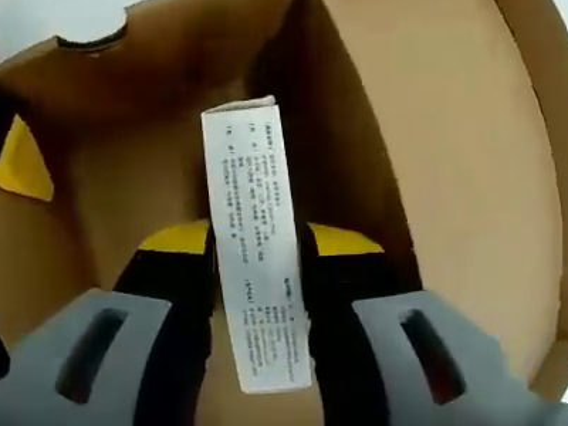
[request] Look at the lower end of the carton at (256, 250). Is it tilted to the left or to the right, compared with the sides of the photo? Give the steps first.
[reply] Ends: lower (283, 393); upper (233, 102)
Result: to the right
